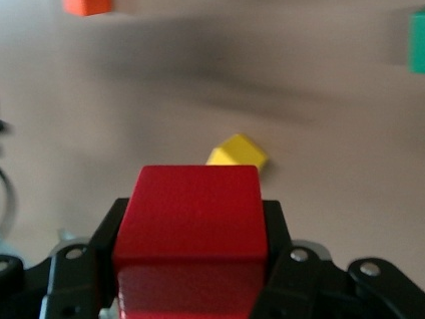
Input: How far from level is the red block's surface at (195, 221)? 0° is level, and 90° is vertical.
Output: 88°
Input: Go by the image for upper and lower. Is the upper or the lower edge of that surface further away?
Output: Upper
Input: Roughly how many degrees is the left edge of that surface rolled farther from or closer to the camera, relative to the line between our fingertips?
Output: 0°
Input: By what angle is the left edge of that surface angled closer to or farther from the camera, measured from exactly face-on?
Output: Farther by 3°
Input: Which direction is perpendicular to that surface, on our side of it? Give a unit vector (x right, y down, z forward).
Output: (-0.02, -0.83, -0.56)
